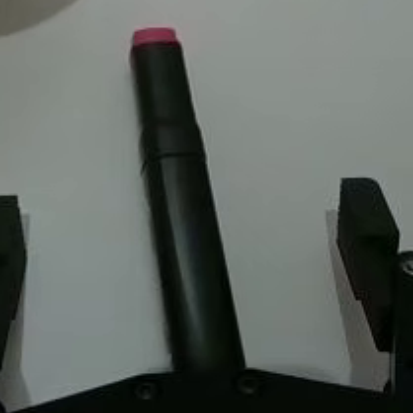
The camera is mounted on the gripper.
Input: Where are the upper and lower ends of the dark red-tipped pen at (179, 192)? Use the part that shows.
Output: (152, 27) and (208, 375)
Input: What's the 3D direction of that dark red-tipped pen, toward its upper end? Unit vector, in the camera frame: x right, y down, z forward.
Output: [-0.17, -0.94, 0.31]
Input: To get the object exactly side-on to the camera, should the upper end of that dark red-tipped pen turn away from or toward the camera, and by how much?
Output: turn it 20 degrees toward the camera
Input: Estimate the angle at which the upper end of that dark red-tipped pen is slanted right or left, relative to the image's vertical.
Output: 9 degrees left
